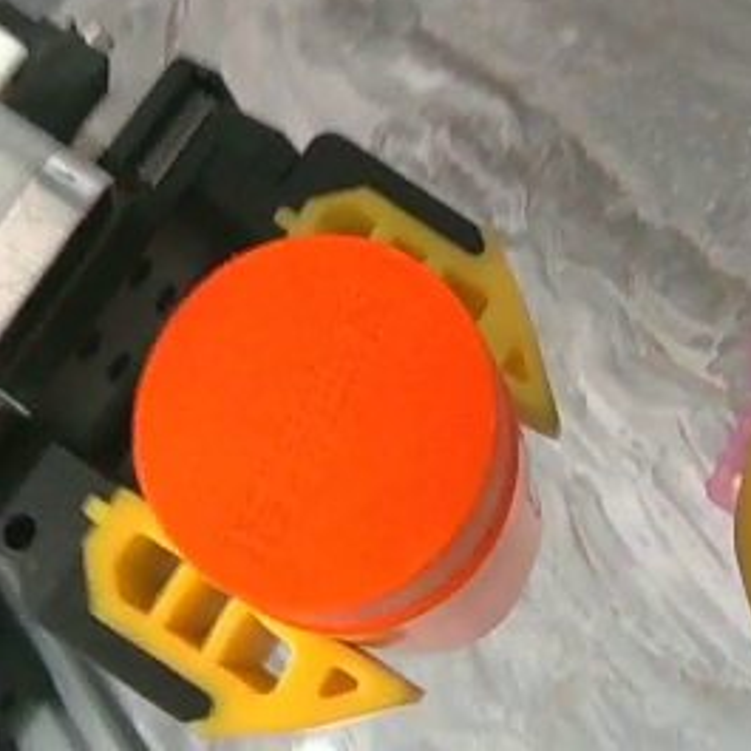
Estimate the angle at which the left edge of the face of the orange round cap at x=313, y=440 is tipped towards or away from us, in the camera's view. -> away by 6°
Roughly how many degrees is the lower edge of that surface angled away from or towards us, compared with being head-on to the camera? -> towards by 7°
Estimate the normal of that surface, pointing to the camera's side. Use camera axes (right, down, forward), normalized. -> [-0.05, -0.18, -0.98]
